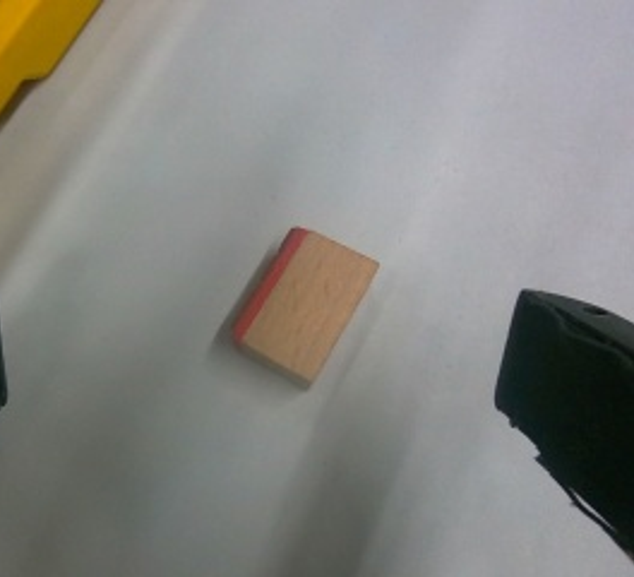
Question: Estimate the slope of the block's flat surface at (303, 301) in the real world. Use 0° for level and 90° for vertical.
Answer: 1 degree

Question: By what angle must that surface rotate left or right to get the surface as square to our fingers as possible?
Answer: turn it right by 8 degrees

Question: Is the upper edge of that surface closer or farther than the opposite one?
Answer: farther

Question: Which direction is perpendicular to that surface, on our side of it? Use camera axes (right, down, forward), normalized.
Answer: (0.09, -0.30, -0.95)

